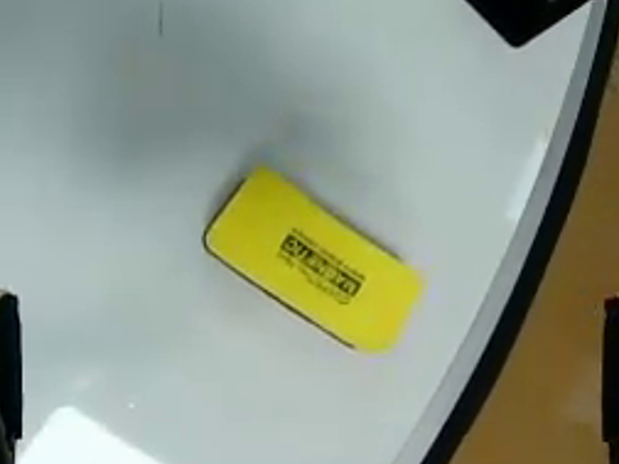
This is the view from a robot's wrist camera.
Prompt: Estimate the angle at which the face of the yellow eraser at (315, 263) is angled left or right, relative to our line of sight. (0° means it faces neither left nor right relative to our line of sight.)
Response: Right by 19 degrees.

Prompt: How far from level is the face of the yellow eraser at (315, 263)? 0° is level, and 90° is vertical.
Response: 1 degree.

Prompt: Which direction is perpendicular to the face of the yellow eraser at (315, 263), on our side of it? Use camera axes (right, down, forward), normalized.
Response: [0.31, -0.10, -0.95]

